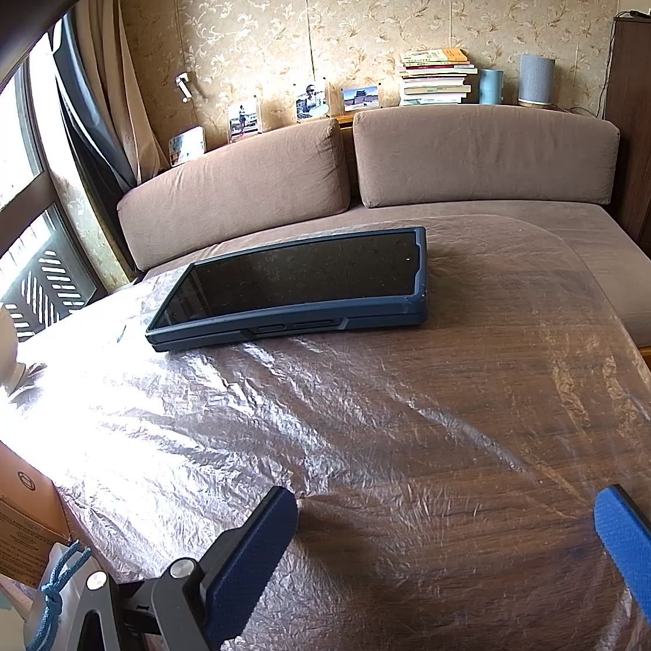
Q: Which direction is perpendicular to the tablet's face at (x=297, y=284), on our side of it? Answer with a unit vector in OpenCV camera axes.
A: x=-0.25, y=-0.71, z=-0.66
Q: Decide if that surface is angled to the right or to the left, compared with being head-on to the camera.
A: Left
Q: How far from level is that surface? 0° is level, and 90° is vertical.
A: 1 degree
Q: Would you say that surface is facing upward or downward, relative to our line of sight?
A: Up
